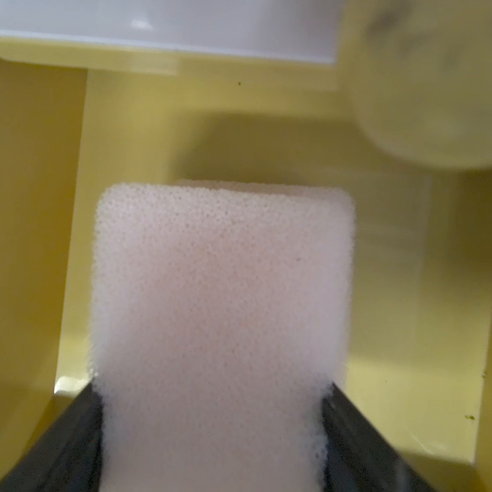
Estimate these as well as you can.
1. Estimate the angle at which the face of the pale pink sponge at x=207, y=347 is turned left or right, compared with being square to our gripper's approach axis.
0 degrees
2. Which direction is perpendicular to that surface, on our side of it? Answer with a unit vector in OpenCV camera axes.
[0.12, 0.01, -0.99]
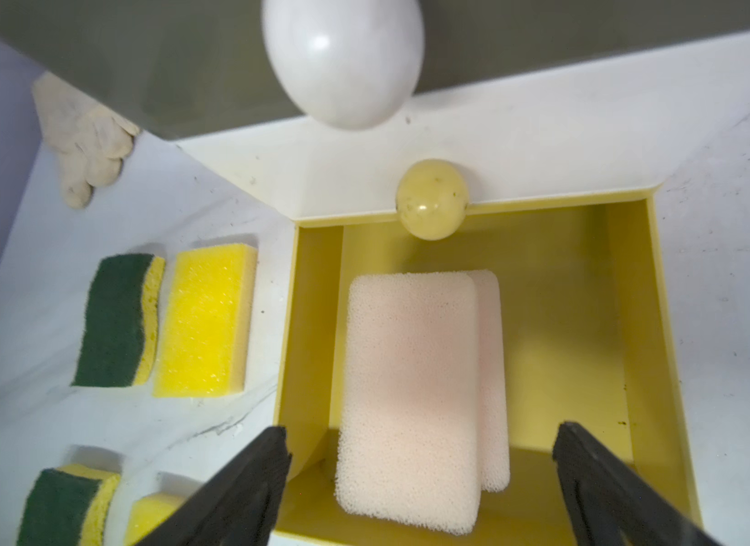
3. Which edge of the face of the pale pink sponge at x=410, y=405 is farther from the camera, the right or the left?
The left edge
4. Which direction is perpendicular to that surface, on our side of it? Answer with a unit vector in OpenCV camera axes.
[-0.35, -0.20, -0.91]
